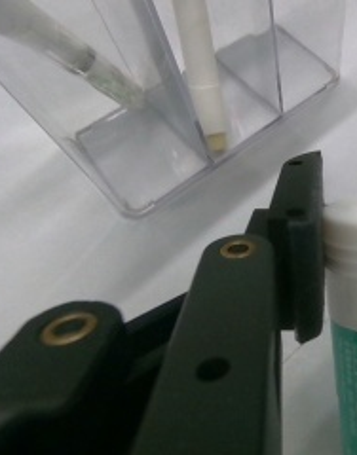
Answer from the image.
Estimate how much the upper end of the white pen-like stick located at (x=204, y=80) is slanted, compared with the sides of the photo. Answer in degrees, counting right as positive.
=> -12
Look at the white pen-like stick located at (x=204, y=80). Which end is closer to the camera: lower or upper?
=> The upper end.
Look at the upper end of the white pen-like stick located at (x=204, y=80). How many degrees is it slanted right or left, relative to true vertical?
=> 4° right.
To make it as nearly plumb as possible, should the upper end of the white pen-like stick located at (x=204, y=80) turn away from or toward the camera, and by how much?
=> Turn it 2° away from the camera.
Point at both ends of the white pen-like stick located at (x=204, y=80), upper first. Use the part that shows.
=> (x=187, y=0) and (x=219, y=151)
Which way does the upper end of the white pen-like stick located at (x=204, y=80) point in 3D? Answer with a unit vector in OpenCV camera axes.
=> x=-0.20, y=-0.43, z=-0.88
